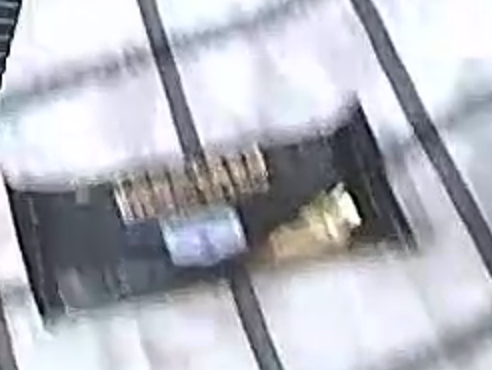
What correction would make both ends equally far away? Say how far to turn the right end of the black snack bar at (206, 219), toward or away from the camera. Turn it toward the camera by 1 deg
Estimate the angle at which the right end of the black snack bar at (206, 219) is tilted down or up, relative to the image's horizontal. Up by 16 deg
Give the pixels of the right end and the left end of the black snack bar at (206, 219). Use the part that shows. (387, 162) and (21, 264)
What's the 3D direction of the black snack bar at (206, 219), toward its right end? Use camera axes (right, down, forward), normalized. (0.95, -0.31, 0.05)
